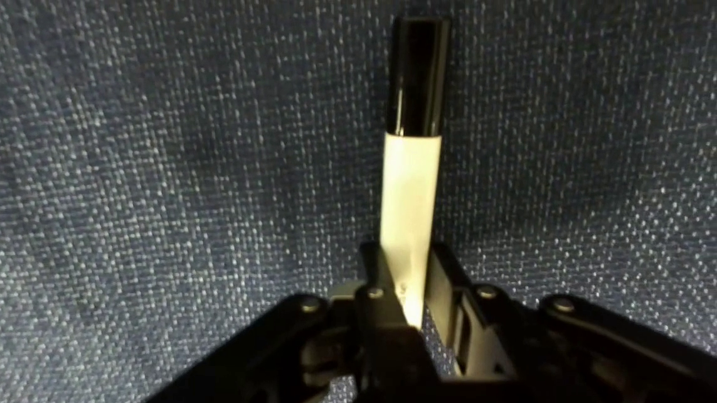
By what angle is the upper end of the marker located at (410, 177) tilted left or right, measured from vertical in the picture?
right by 3°
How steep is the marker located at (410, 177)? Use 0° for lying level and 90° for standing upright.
2°
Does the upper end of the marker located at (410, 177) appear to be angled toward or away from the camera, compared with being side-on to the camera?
toward
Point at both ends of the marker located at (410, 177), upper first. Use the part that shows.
(419, 17) and (401, 326)
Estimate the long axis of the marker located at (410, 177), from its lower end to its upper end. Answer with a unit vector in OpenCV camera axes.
x=0.02, y=-0.96, z=-0.29
